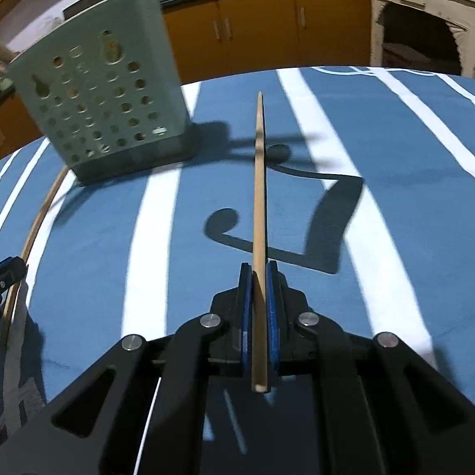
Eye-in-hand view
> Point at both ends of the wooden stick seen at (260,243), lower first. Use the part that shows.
(260,392) and (259,92)
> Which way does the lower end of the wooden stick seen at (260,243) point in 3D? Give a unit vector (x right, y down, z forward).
(-0.05, 0.83, -0.56)
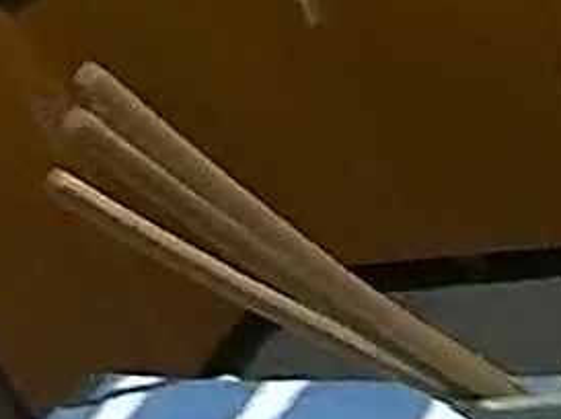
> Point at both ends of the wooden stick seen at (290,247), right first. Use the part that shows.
(516,411) and (80,67)
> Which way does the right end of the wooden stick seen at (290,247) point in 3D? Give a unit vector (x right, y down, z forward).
(0.78, 0.58, 0.23)
